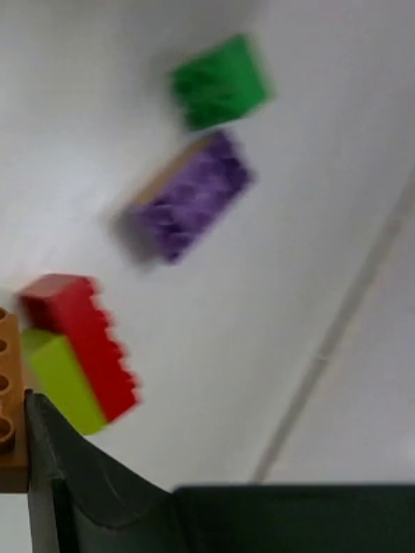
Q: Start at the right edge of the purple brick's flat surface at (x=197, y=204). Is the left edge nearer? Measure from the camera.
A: yes
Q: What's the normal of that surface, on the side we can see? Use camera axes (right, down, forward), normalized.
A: x=0.65, y=0.03, z=-0.76
